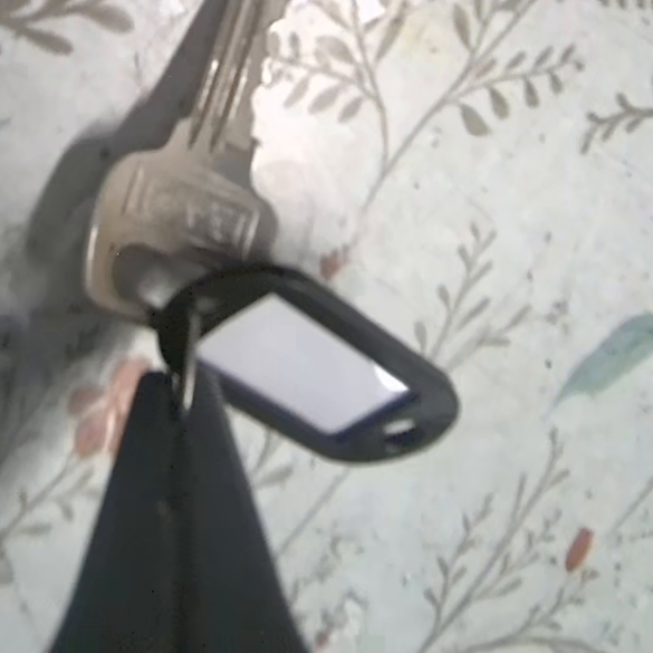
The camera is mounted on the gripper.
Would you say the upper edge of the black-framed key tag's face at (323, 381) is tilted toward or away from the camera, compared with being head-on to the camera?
toward
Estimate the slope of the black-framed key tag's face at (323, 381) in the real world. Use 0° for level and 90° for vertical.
29 deg
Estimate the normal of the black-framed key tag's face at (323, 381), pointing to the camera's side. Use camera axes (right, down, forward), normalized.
x=0.18, y=0.81, z=-0.55
